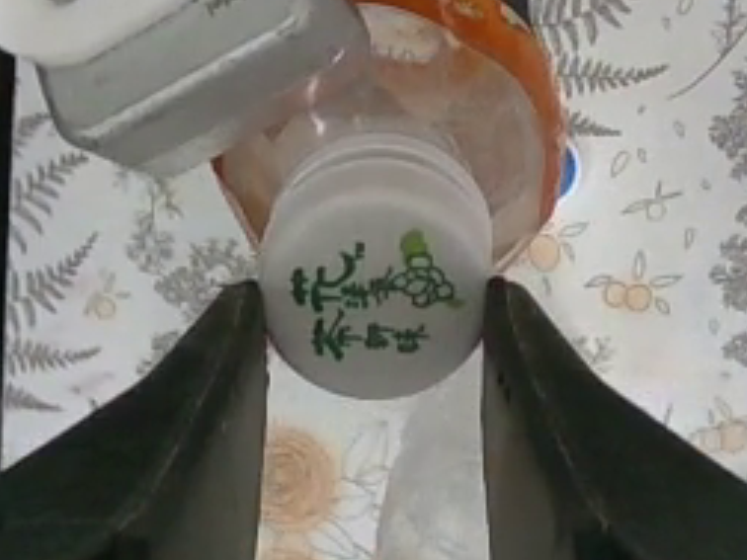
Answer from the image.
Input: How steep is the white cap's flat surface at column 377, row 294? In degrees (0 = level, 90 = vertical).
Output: 13 deg
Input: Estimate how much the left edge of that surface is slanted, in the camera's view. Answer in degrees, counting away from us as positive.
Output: -1
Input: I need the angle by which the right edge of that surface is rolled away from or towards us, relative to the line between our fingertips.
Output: 2 deg away
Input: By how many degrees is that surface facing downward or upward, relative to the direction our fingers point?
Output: 33 deg up
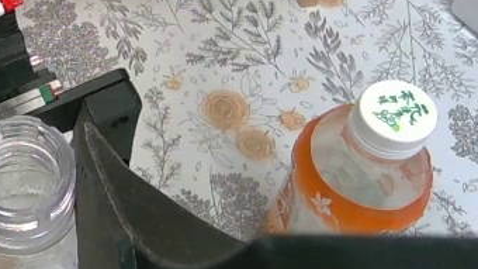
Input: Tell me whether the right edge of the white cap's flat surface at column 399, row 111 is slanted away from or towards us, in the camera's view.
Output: away
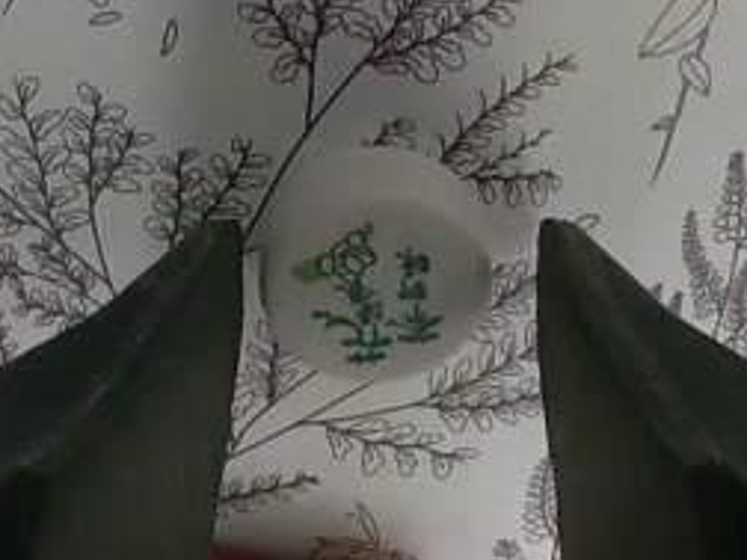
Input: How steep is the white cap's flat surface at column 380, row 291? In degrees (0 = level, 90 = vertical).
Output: 2 deg
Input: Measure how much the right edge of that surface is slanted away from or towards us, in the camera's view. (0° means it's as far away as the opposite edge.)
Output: 4 deg away
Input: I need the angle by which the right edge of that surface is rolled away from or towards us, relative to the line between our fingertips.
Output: 4 deg away
